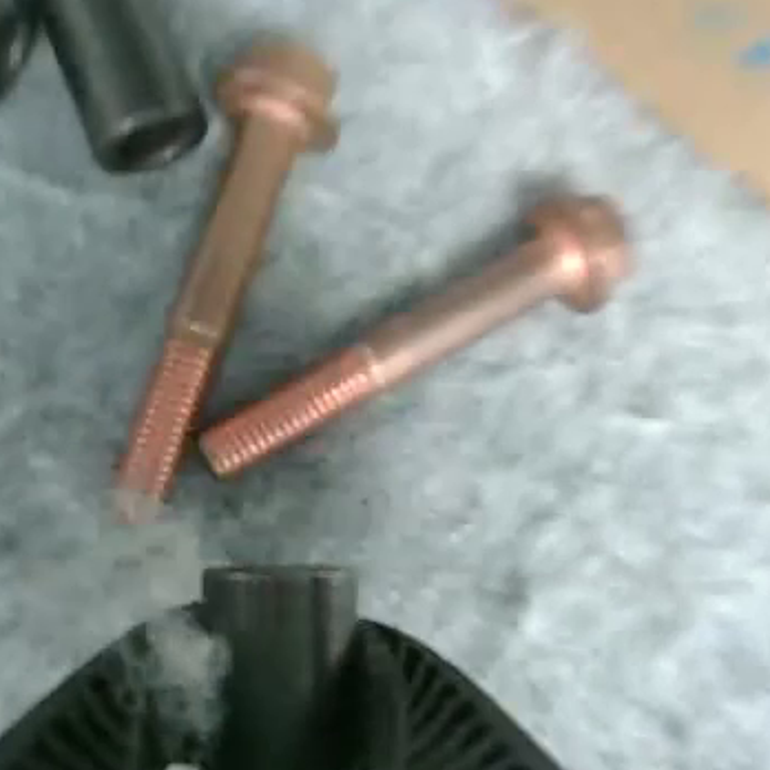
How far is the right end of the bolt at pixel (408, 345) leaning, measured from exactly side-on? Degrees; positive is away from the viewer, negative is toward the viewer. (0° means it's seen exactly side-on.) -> 18
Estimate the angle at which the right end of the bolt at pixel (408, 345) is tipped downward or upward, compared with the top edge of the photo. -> 29° upward.
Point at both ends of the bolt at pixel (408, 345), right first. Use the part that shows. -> (623, 224) and (206, 459)
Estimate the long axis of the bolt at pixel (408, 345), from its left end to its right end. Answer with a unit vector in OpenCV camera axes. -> x=0.84, y=-0.48, z=0.25
